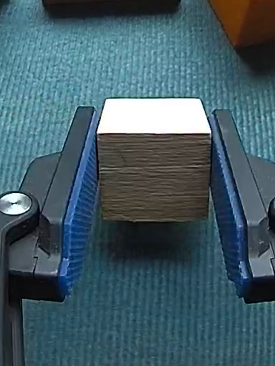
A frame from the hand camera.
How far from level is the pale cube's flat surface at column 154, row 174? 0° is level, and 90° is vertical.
50 degrees
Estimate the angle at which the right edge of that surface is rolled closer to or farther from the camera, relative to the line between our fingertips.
closer to the camera by 2 degrees
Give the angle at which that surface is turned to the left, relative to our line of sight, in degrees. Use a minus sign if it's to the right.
1
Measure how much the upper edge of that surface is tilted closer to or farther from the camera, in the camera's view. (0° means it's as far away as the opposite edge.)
closer to the camera by 31 degrees
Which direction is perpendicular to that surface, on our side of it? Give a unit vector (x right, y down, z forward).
x=-0.05, y=0.54, z=-0.84
